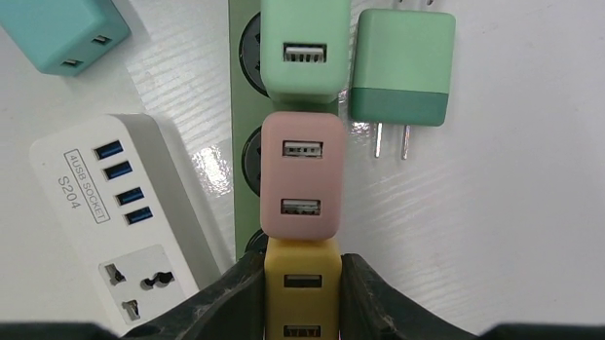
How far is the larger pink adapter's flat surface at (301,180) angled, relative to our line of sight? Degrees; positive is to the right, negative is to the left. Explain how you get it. Normal (right, down, forward): x=-0.02, y=0.12, z=-0.99
Result: -1
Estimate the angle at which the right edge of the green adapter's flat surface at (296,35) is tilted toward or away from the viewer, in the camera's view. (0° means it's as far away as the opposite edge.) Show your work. Normal (right, down, forward): x=-0.02, y=0.12, z=-0.99
Result: 2° toward
